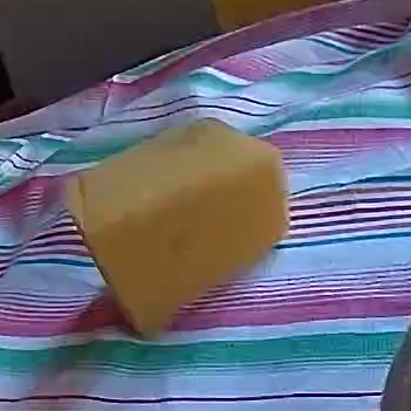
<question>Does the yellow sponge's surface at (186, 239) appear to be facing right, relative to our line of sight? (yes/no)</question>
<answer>Yes.</answer>
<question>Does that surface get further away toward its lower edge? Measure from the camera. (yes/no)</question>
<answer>Yes.</answer>
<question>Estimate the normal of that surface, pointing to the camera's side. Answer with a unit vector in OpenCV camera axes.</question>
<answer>[0.47, 0.33, -0.82]</answer>
